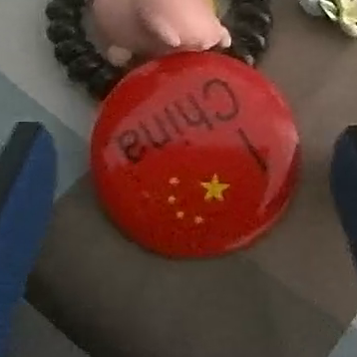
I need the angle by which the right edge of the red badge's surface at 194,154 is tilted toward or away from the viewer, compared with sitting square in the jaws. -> 0 deg
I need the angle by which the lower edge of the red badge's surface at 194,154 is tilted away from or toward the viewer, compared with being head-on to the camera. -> toward by 5 deg
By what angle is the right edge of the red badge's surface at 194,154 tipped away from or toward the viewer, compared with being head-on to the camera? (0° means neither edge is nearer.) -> 0 deg
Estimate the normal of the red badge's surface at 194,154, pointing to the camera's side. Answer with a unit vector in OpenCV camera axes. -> [-0.02, -0.05, -1.00]
